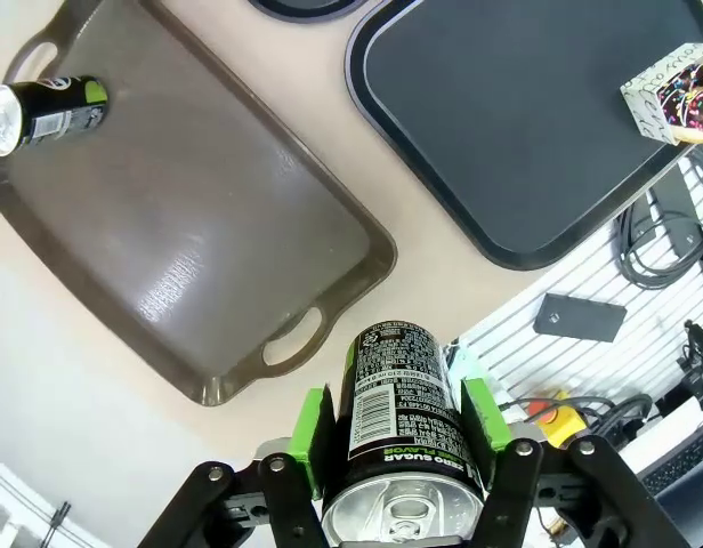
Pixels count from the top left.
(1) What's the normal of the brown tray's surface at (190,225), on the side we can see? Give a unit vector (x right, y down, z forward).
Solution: (-0.04, 0.44, -0.90)
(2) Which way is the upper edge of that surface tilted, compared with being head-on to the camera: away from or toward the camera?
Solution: toward
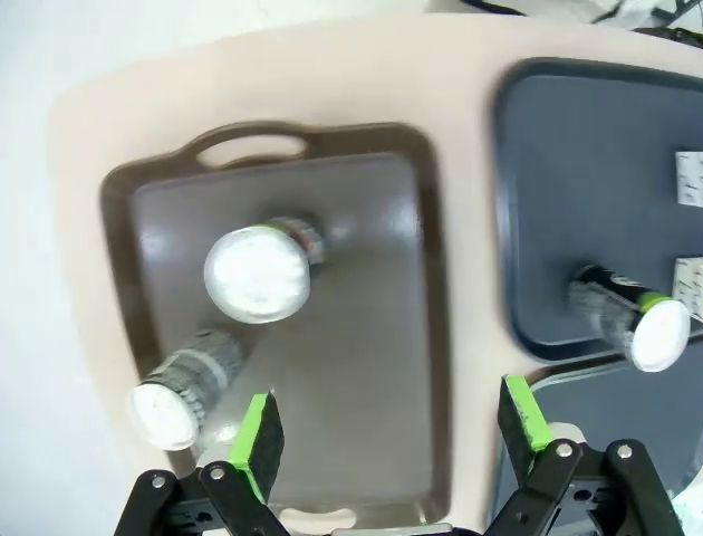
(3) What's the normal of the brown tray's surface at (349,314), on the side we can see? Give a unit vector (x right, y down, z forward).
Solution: (-0.04, 0.23, -0.97)
